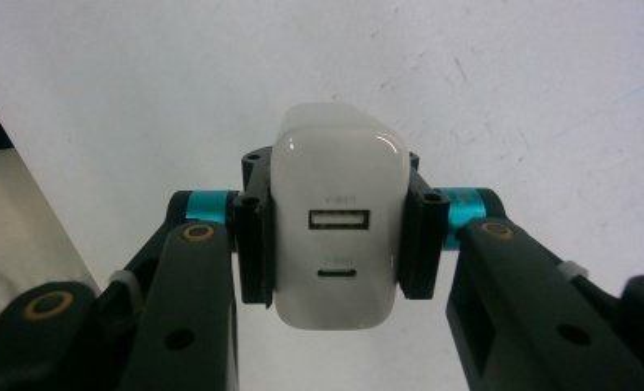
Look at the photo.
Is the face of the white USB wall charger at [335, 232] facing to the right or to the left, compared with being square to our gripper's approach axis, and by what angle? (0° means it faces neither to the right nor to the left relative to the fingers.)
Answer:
0 degrees.
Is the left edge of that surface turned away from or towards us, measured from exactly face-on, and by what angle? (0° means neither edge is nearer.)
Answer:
7 degrees towards us.
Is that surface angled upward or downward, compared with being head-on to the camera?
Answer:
Downward.
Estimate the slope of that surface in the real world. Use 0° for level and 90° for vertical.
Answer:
18 degrees.
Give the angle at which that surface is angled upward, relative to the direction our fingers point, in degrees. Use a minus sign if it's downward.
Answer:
-2
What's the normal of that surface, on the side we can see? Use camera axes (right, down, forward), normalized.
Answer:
[0.07, 0.35, -0.94]
